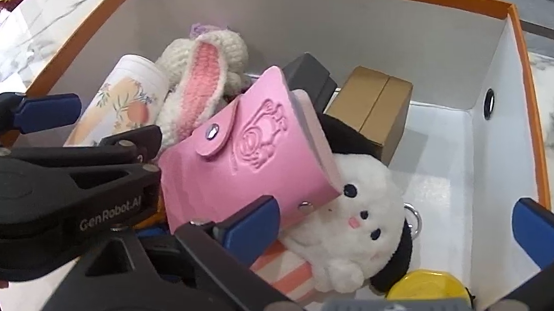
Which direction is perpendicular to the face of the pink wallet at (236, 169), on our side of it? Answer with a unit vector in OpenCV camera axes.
[-0.61, -0.25, -0.76]

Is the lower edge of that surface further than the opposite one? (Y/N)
N

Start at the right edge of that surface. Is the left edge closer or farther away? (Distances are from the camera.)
Farther away

